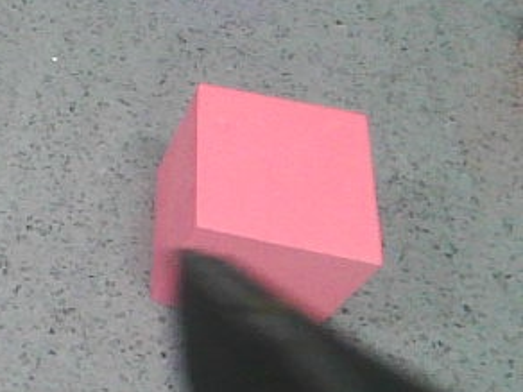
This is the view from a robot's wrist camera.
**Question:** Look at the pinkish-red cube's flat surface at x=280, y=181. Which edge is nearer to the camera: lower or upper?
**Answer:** Lower

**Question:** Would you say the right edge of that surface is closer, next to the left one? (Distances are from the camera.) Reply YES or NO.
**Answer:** NO

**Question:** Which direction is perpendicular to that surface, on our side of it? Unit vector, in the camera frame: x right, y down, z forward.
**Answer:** (0.33, -0.50, -0.80)

